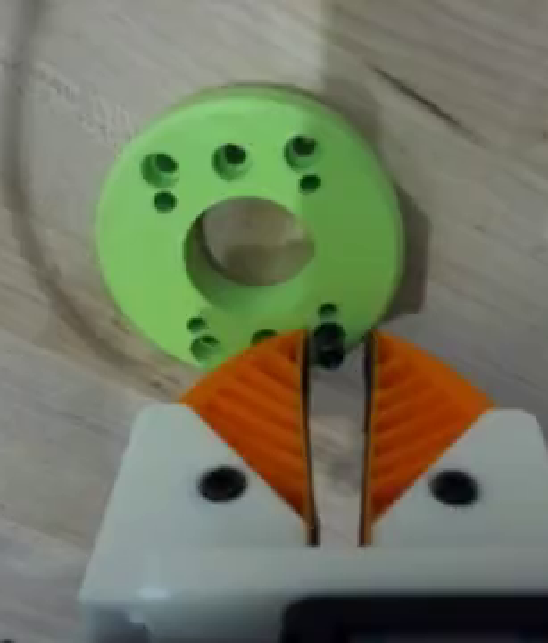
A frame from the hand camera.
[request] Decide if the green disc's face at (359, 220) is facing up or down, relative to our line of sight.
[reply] down
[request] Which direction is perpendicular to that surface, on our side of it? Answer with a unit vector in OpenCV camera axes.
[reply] (-0.08, 0.52, -0.85)
